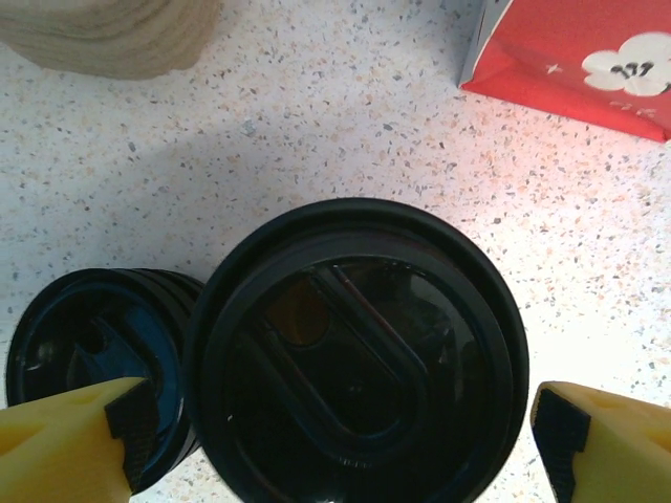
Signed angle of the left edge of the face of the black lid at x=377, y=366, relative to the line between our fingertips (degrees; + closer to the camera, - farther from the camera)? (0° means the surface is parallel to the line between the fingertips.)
3
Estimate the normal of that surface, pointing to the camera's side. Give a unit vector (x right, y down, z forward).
(0.02, 0.04, -1.00)
